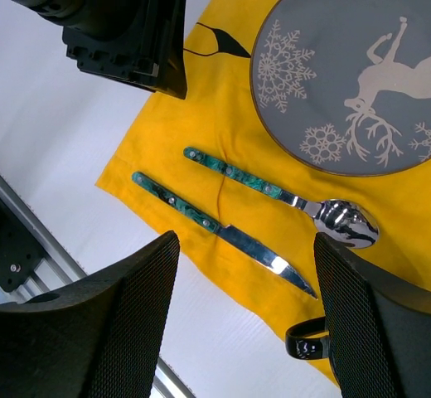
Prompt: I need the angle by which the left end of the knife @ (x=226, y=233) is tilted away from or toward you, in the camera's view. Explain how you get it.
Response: Ends: left (x=132, y=175); right (x=320, y=291)
Axis, right to left (right, down, forward): x=-0.82, y=-0.49, z=0.30
Result: Away from me by 14 deg

